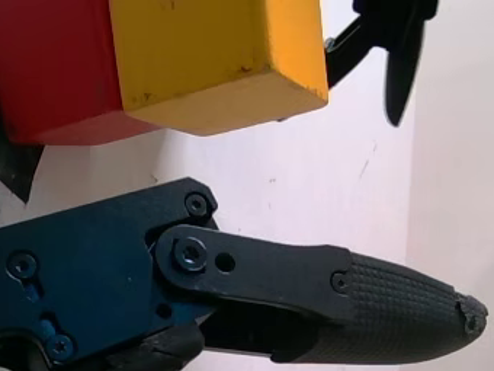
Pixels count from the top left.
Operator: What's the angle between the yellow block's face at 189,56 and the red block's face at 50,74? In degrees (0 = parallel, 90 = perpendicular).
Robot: 3 deg
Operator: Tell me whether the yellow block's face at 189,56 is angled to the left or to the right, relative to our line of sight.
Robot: left
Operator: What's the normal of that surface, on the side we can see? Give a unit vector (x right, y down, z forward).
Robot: x=-0.48, y=0.02, z=-0.87
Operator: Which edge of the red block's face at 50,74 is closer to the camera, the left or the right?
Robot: right
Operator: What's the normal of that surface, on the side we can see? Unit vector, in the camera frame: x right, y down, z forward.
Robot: x=-0.47, y=0.07, z=-0.88
